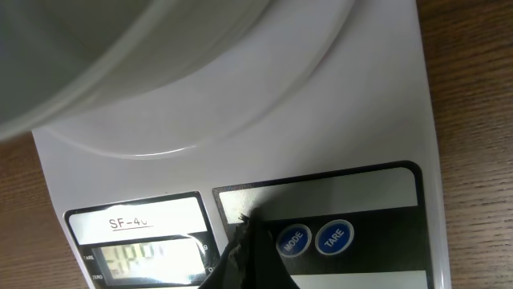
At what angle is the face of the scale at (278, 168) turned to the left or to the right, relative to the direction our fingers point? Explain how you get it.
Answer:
Normal (right, down, forward): (-0.22, 0.23, -0.95)
Fingers: (0.00, -0.44, 0.90)
Result: Left by 13 deg
